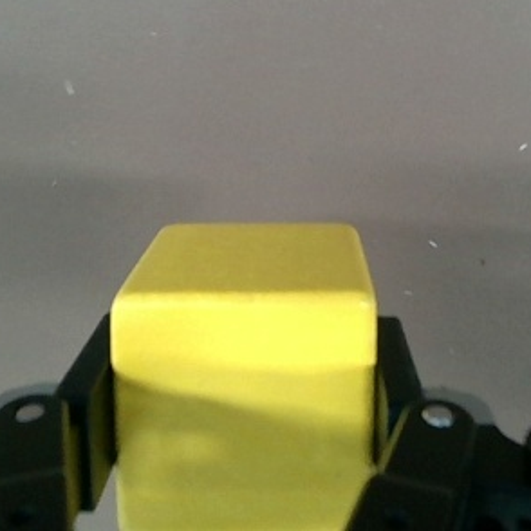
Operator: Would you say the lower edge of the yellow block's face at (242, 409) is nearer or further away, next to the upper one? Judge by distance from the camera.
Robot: Further away
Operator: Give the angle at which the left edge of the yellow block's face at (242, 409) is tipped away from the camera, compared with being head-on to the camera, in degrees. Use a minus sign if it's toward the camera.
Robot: 5
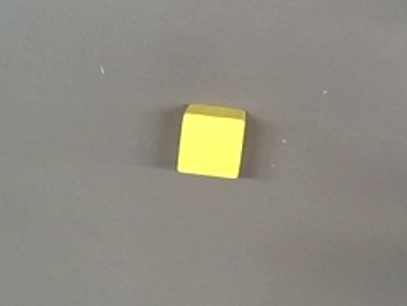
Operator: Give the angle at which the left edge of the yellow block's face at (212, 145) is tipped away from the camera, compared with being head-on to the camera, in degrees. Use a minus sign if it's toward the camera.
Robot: 4
